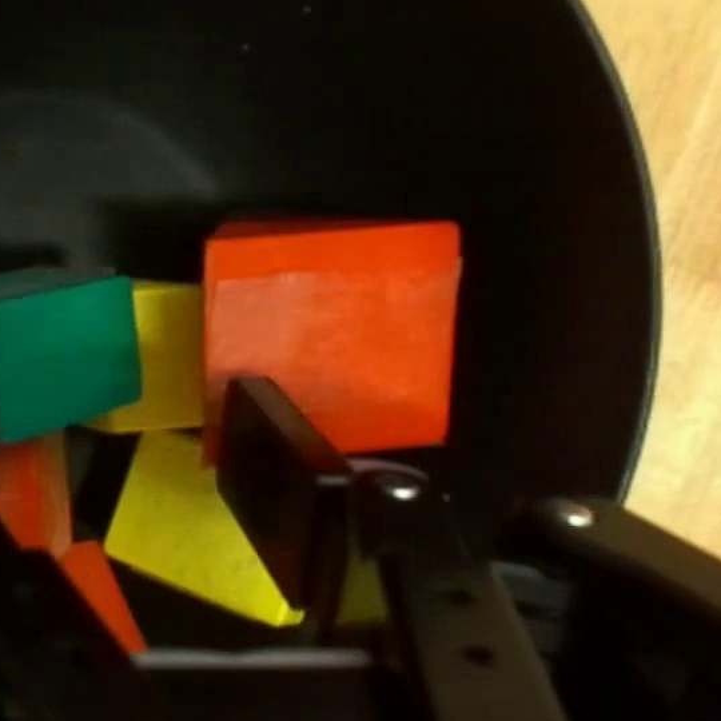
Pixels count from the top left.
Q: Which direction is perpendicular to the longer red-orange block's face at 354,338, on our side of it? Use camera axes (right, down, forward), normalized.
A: x=0.41, y=0.21, z=-0.89
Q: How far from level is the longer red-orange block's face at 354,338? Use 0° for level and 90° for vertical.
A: 4°
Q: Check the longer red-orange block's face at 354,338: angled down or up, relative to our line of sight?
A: Down
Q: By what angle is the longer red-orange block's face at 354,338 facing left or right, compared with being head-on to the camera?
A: Right by 25°
